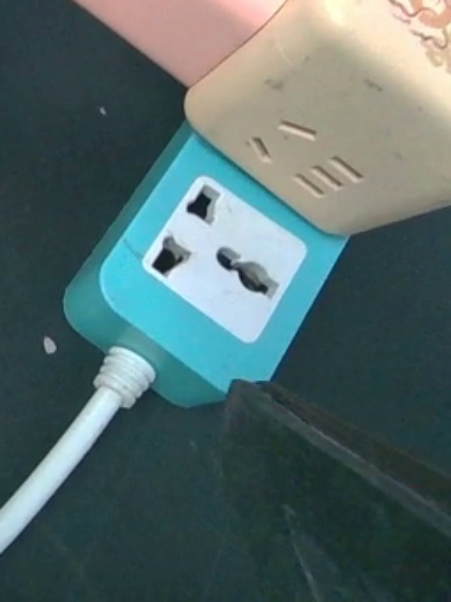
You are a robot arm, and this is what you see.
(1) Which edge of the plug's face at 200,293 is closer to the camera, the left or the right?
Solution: Left
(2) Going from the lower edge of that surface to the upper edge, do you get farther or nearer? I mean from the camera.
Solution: Farther
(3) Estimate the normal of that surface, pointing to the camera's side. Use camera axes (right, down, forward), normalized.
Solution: x=0.45, y=-0.20, z=-0.87
